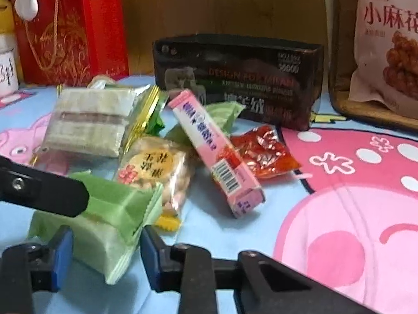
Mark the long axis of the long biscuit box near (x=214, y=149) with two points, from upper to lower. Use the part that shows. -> (x=173, y=90) and (x=252, y=210)
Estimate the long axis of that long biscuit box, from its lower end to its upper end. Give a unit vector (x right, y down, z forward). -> (-0.42, -0.66, 0.62)
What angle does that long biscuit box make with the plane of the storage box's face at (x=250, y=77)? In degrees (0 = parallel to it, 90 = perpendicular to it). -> 44 degrees
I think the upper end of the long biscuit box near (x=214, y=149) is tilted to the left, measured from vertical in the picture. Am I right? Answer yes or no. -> yes
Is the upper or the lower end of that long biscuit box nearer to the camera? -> lower
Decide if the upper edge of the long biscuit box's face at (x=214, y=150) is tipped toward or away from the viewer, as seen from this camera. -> away
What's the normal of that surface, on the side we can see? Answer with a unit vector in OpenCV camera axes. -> (-0.38, -0.49, -0.78)
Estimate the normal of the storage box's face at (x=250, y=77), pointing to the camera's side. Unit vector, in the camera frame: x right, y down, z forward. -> (-0.28, 0.41, -0.87)
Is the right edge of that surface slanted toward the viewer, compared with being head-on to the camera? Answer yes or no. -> yes
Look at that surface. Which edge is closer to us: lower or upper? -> upper
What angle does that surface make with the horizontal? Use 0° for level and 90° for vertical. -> 85 degrees
